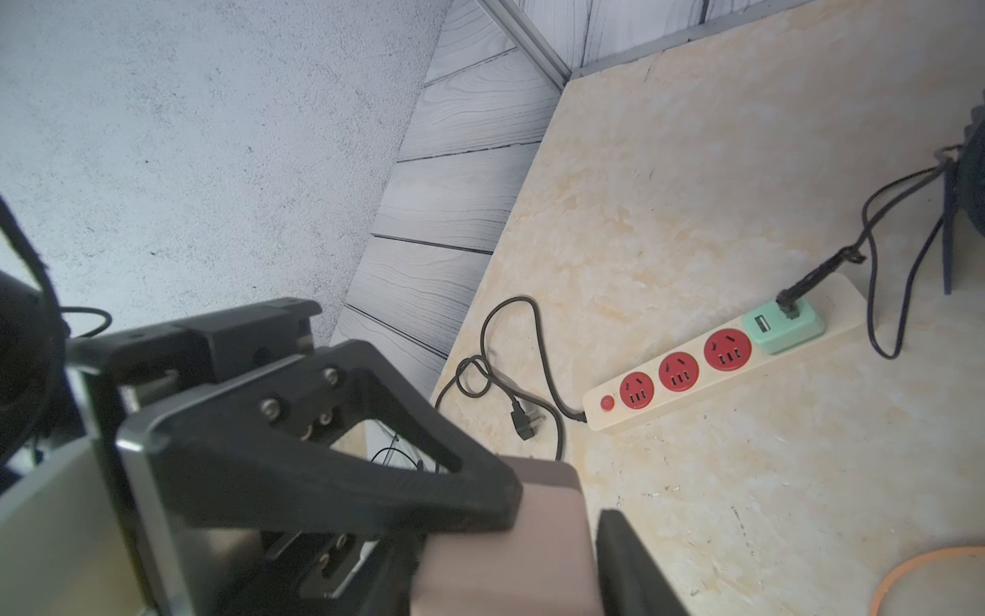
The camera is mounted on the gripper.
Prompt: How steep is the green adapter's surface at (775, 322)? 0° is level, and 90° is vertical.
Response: 7°

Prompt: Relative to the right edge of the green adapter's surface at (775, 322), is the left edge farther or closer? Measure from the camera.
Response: Farther

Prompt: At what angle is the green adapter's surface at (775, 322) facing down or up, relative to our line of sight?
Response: 22° up

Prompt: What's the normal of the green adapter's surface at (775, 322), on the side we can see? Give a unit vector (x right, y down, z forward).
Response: x=-0.78, y=-0.38, z=-0.49

